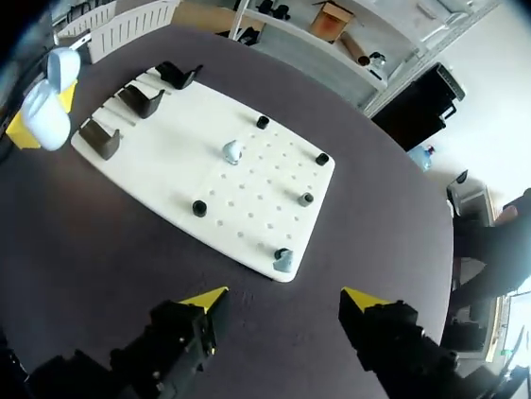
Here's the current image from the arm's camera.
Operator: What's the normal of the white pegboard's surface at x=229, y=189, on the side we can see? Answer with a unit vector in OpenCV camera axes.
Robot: (0.29, -0.37, -0.88)
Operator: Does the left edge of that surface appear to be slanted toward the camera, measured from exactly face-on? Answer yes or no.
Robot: yes
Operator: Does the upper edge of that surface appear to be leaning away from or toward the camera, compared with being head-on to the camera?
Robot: away from the camera
